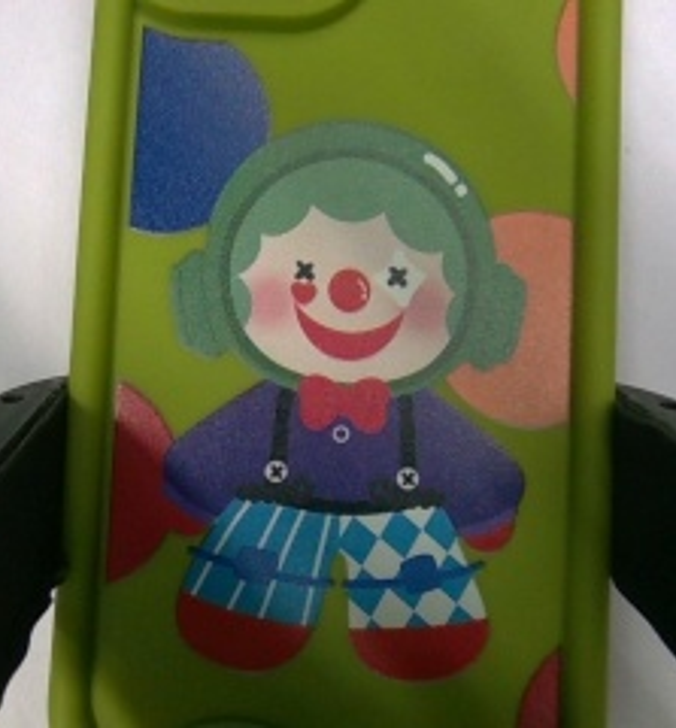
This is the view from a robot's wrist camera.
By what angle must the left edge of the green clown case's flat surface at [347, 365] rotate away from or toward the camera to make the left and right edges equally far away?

turn it 6 degrees away from the camera

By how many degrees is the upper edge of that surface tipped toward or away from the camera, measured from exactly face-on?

4 degrees away

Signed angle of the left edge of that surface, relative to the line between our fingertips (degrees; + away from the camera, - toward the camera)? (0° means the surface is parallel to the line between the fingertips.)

2

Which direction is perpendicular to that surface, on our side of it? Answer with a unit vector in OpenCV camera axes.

[0.09, -0.07, -0.99]

